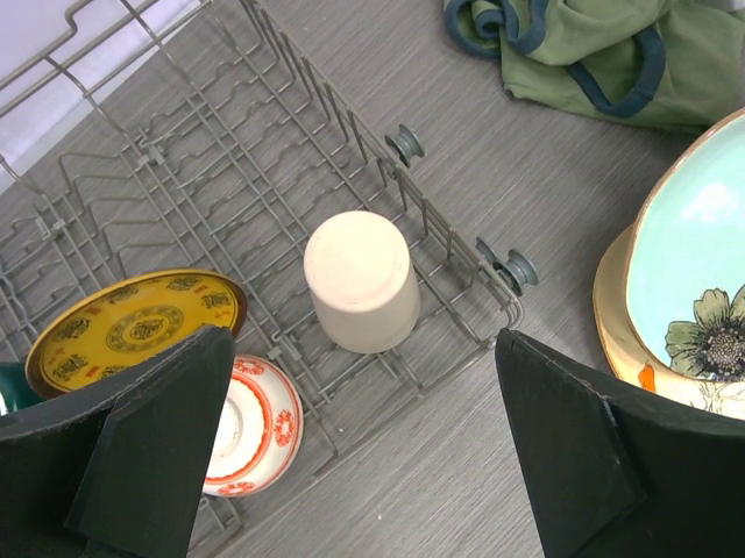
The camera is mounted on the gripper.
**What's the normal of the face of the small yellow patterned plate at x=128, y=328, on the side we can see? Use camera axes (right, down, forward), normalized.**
x=0.55, y=0.73, z=-0.41

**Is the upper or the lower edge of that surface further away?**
the lower edge

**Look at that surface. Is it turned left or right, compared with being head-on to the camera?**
right

